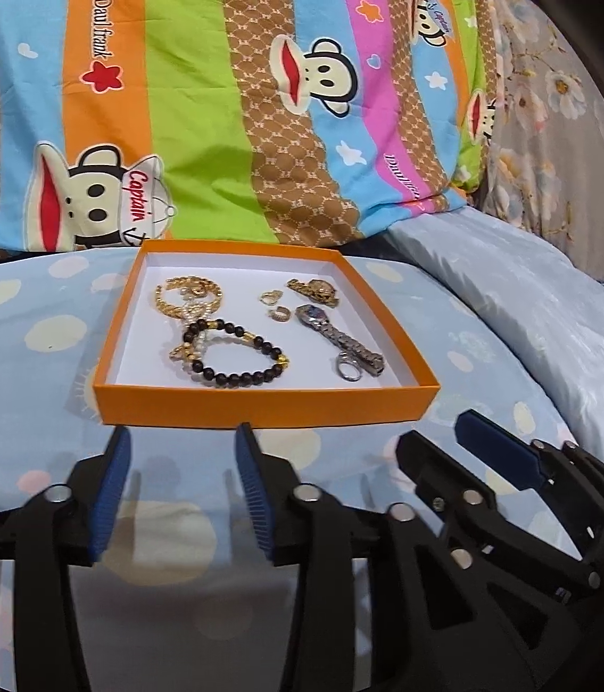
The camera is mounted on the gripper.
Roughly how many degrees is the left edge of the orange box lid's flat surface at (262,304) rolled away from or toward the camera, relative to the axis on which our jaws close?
0 degrees
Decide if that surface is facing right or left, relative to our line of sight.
Right
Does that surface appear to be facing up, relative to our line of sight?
Yes
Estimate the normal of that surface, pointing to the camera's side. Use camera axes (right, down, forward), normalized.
x=0.24, y=-0.77, z=-0.60
